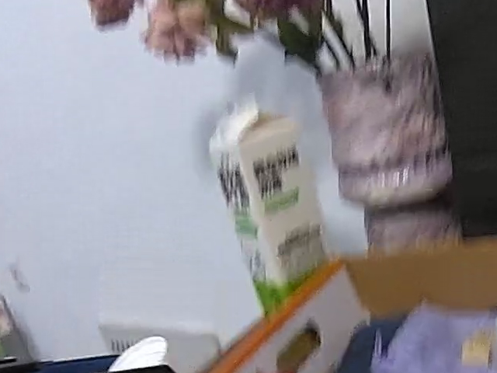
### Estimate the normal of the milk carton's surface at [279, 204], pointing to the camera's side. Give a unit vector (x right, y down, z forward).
[0.43, 0.01, -0.90]

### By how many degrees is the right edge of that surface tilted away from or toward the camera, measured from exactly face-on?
away from the camera by 28 deg

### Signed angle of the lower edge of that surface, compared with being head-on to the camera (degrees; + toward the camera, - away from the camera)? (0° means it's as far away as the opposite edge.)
-3

